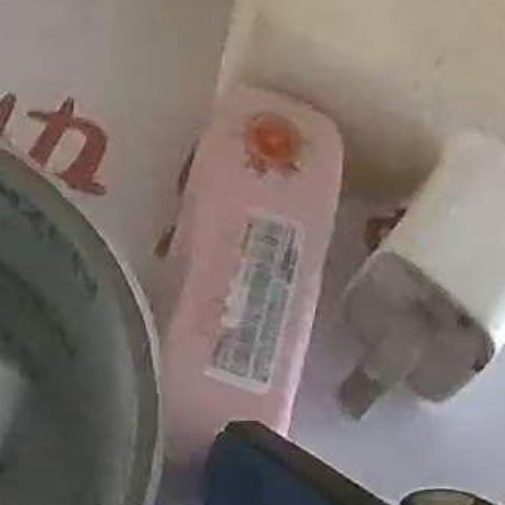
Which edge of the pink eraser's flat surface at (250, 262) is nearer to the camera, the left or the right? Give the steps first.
Normal (right, down, forward): x=0.25, y=-0.52, z=-0.82
Result: left

